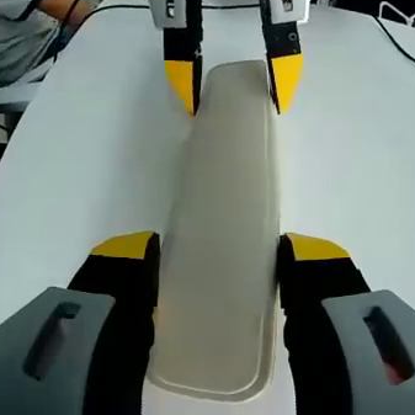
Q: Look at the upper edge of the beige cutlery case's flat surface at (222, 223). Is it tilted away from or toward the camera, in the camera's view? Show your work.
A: Normal (right, down, forward): [-0.15, -0.50, -0.86]
Result: away
